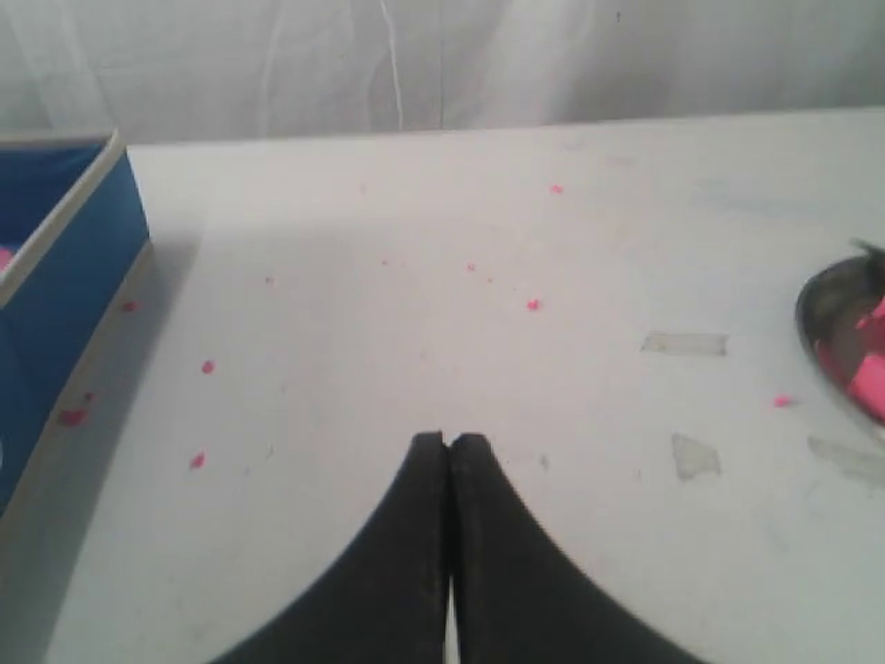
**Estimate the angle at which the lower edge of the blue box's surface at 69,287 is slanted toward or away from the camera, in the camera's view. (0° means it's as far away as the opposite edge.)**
1° toward.

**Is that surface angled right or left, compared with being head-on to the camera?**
Right.

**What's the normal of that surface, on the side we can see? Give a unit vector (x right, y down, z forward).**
x=0.99, y=-0.01, z=0.11

